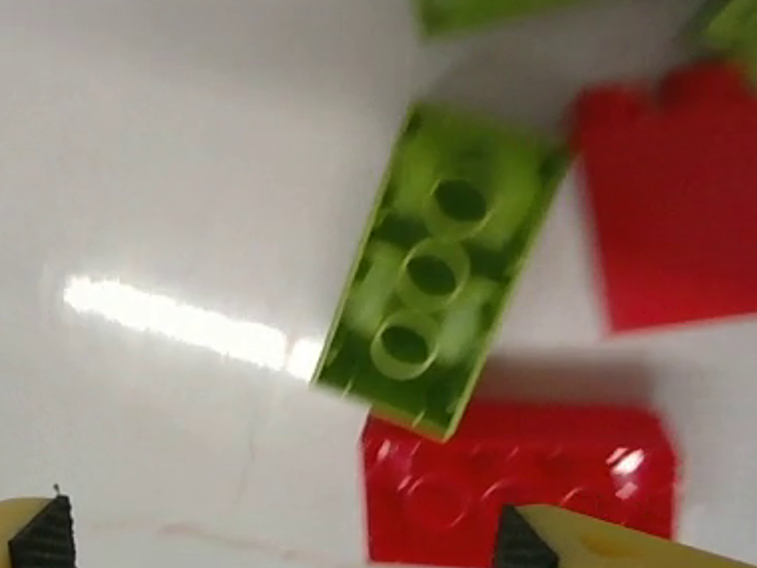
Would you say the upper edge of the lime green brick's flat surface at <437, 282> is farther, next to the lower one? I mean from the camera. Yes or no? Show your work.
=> Normal (right, down, forward): [-0.19, 0.22, -0.96]
Result: No
